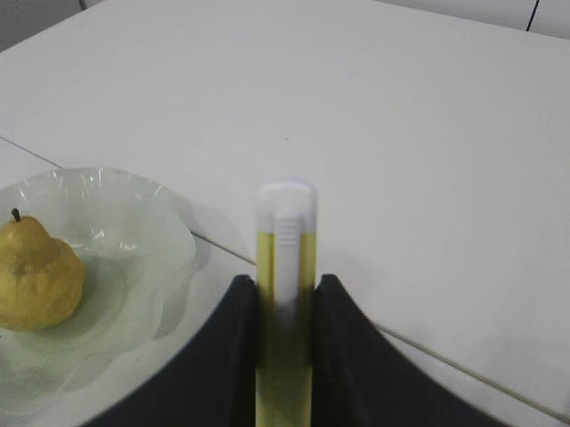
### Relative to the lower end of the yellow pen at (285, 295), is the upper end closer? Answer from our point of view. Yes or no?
yes

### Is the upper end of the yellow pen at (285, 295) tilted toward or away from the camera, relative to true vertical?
away

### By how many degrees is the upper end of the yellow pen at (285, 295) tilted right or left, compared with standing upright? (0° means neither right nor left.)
right by 8 degrees

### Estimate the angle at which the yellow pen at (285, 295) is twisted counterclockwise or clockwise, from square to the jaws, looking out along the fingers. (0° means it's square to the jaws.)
clockwise by 2 degrees

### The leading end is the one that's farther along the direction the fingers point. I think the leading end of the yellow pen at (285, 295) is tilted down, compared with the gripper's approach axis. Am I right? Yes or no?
no

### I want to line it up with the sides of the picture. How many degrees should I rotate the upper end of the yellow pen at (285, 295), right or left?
turn it left by 2 degrees

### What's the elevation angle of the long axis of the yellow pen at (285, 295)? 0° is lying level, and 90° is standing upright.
52 degrees

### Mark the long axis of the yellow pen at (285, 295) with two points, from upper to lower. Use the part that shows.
(288, 180) and (281, 426)

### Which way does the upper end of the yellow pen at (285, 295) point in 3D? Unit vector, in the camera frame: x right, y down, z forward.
x=0.03, y=-0.98, z=-0.19

